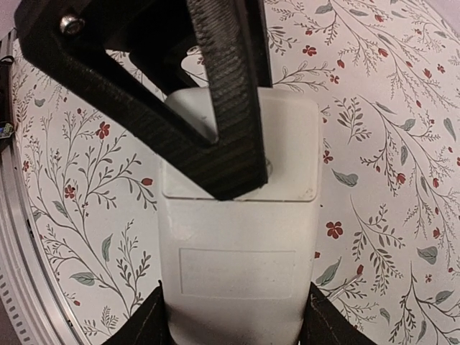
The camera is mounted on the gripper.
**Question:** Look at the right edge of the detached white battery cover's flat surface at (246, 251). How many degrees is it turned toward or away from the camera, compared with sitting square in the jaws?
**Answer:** 3° toward

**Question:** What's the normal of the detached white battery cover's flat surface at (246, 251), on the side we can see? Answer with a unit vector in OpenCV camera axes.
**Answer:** [-0.06, 0.06, -1.00]

